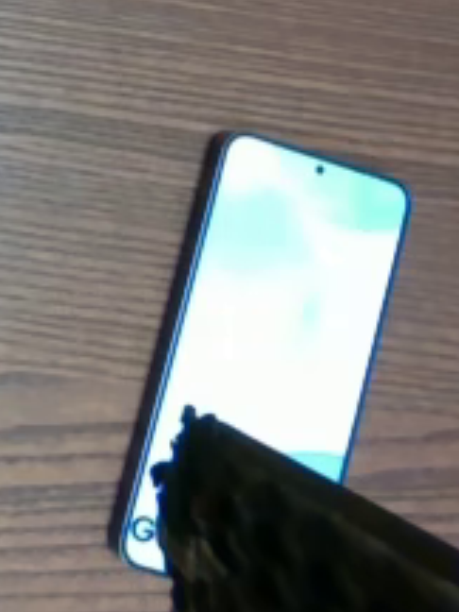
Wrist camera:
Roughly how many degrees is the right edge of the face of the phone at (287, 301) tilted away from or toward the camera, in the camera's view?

Away by 39 degrees

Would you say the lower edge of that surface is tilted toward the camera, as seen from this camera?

No

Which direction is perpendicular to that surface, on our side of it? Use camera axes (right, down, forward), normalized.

[0.59, 0.12, -0.80]

